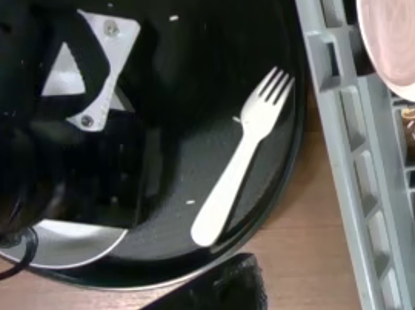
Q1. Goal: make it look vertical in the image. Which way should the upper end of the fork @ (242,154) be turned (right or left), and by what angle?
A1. Turn it 25° left.

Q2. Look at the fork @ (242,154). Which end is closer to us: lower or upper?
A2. Upper.

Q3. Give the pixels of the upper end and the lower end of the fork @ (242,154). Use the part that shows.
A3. (282,71) and (199,245)

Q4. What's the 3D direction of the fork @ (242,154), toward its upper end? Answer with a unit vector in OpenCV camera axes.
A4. [0.31, -0.80, -0.51]

